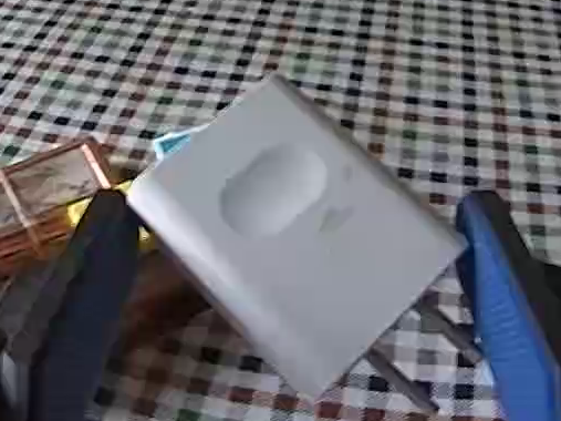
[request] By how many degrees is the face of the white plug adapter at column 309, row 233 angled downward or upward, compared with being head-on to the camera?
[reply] Upward by 14°.
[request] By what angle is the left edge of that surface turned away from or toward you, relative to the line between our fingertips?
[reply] Toward me by 1°.
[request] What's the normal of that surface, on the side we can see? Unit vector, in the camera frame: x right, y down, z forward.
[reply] [0.01, -0.27, -0.96]
